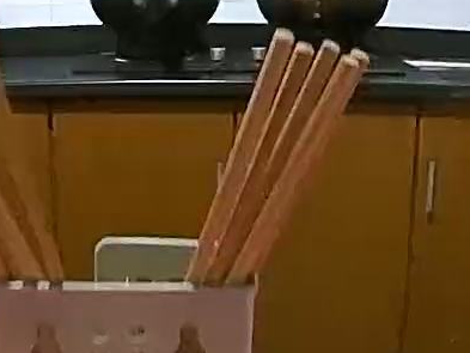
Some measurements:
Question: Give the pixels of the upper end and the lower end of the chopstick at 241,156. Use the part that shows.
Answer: 288,29 and 194,283

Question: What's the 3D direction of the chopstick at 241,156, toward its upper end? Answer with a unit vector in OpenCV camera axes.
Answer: x=0.30, y=-0.80, z=-0.53

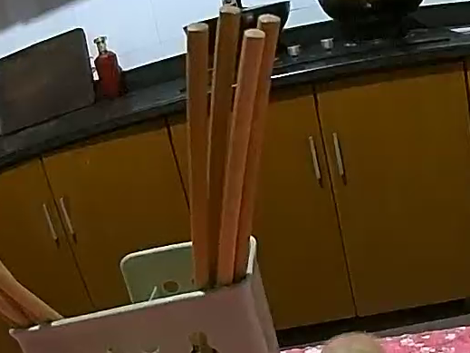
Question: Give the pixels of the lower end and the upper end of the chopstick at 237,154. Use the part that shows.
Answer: 223,282 and 257,28

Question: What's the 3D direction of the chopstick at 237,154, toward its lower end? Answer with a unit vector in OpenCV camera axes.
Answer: x=-0.09, y=0.78, z=0.61

